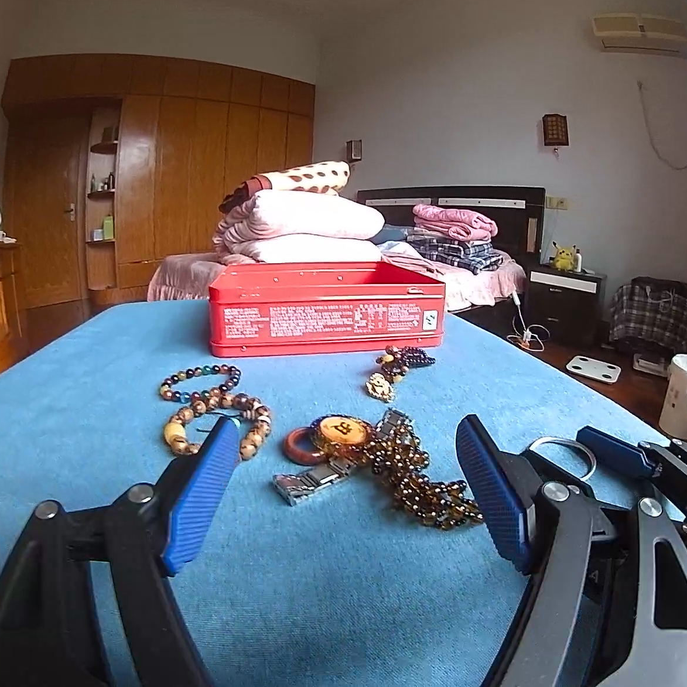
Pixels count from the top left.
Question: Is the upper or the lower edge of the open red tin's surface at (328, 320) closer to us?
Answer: the upper edge

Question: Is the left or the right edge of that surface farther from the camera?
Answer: the right edge

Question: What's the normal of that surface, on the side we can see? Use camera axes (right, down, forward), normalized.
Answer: [0.21, 0.30, -0.93]

